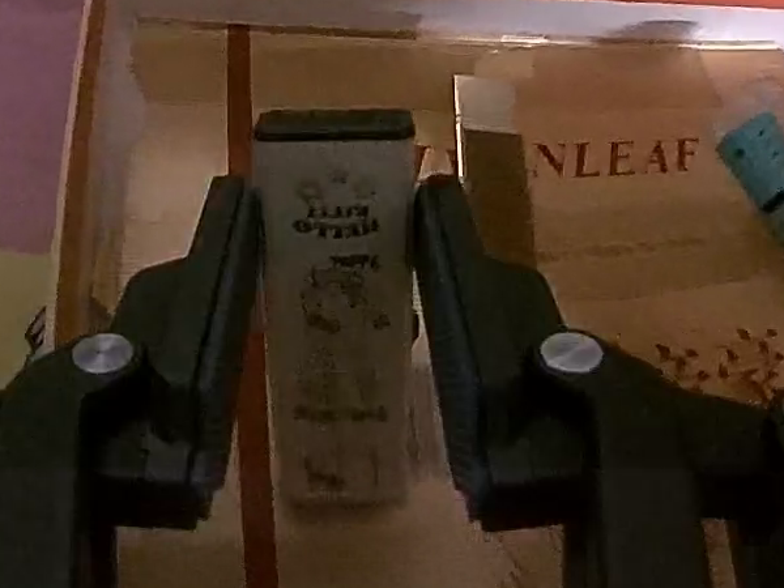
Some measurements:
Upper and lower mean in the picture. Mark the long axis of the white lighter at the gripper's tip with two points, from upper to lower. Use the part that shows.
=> x=331, y=109 and x=343, y=504
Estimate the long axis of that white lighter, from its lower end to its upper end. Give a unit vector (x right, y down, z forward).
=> [-0.01, -0.90, -0.44]
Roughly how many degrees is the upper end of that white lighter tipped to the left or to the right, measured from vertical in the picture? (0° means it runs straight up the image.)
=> Left by 2 degrees
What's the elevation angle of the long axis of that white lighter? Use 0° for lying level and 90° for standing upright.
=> 47 degrees
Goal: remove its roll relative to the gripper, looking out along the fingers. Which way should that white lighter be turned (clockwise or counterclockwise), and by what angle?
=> Turn it CW by 2 degrees
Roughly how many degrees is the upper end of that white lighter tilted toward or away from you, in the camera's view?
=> Toward by 29 degrees
